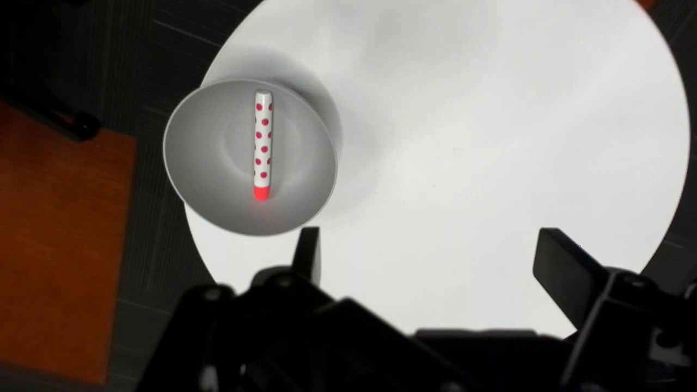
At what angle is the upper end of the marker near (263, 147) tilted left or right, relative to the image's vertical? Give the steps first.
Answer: Ends: upper (265, 91); lower (261, 201)
Result: 2 deg right
